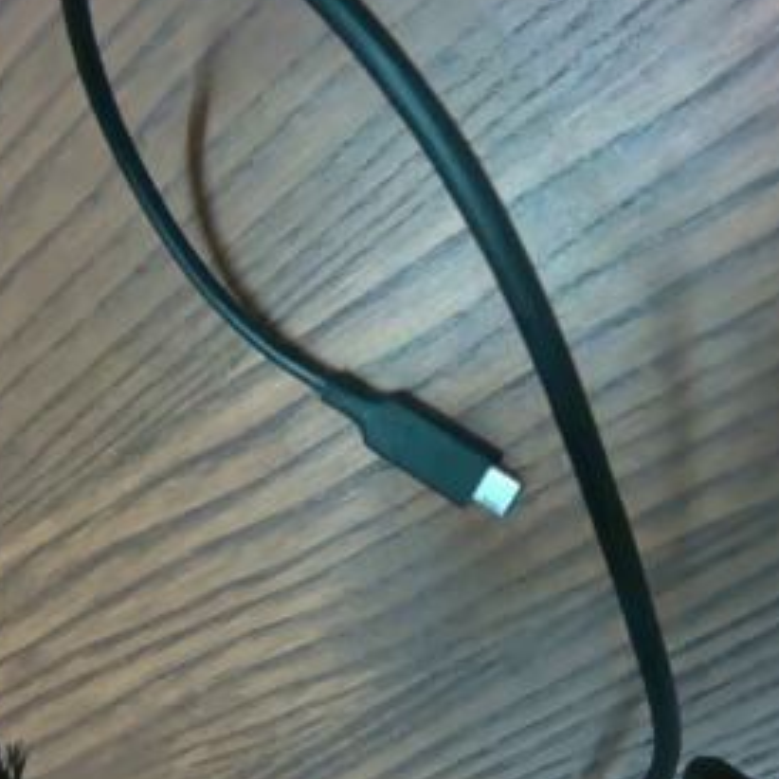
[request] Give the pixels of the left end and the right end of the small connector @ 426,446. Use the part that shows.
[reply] 339,393 and 515,499
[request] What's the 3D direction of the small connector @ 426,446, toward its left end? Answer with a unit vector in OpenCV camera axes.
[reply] x=-0.85, y=-0.50, z=0.19
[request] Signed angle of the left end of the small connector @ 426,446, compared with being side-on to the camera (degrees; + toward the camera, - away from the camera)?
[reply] -7
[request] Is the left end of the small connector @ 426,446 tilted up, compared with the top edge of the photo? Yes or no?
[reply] Yes.
